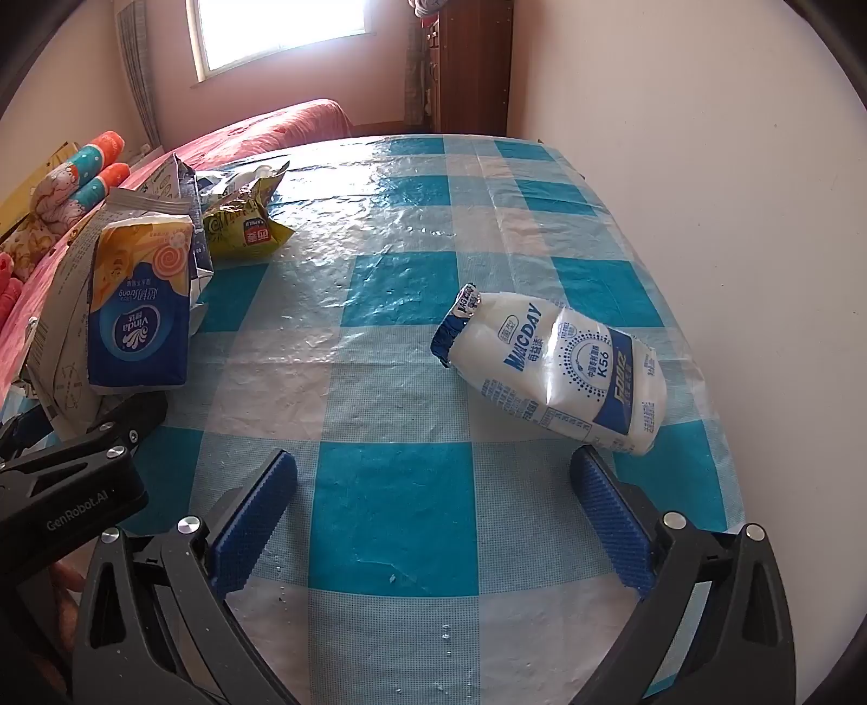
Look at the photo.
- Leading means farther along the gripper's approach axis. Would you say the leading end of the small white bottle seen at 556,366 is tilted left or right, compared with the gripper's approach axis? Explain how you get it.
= Ends: left 443,316; right 665,419
Axis, right to left (right, down, forward): x=-0.88, y=-0.40, z=0.27
Fingers: x=0.01, y=-0.24, z=0.97
Result: Left.
